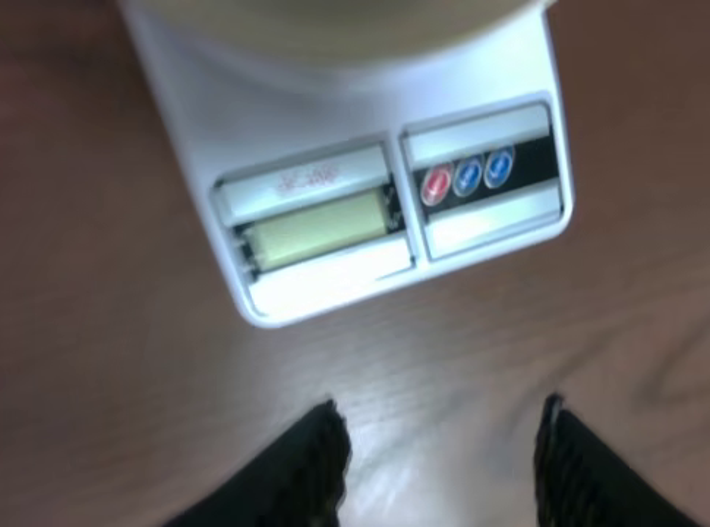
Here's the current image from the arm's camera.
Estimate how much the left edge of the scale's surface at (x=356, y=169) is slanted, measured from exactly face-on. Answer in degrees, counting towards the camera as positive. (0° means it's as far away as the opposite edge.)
7
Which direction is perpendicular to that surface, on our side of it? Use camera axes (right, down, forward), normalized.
[0.13, 0.24, -0.96]
